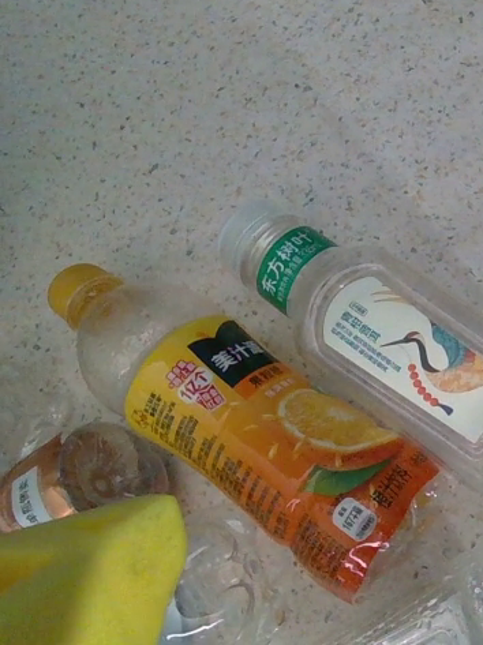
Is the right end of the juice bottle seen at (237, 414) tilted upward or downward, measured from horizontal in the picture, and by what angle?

38° down

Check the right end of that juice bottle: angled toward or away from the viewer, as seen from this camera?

toward

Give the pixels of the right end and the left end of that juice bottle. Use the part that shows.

(396, 538) and (60, 273)

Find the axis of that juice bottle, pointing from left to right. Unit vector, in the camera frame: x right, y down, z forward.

[0.68, 0.52, -0.52]

